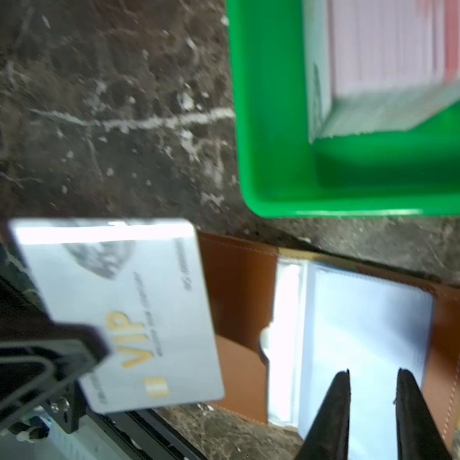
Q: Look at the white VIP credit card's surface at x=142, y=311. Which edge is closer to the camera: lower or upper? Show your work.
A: Normal (right, down, forward): [-0.31, 0.39, -0.87]
Result: upper
